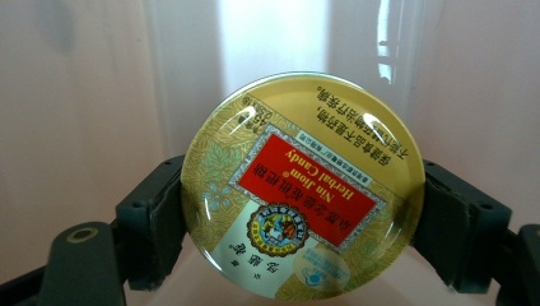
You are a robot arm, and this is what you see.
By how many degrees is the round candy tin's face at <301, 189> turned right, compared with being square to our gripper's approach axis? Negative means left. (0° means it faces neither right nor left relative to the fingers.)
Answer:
-1
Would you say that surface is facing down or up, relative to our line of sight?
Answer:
down
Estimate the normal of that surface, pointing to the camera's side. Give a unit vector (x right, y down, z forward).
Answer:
[-0.02, 0.25, -0.97]
